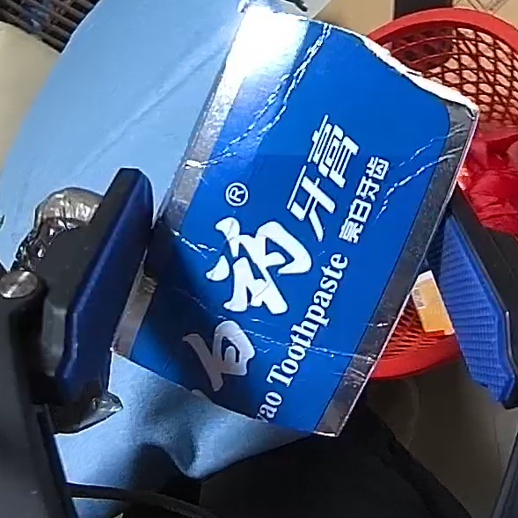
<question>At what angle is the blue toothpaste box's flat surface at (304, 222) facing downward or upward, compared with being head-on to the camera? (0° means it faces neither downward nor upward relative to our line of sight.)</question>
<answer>9 deg downward.</answer>
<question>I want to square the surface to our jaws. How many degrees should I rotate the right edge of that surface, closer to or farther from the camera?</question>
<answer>Turn it 5 deg farther from the camera.</answer>
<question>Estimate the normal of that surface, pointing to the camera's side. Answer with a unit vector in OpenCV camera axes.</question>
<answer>(-0.12, 0.22, -0.97)</answer>
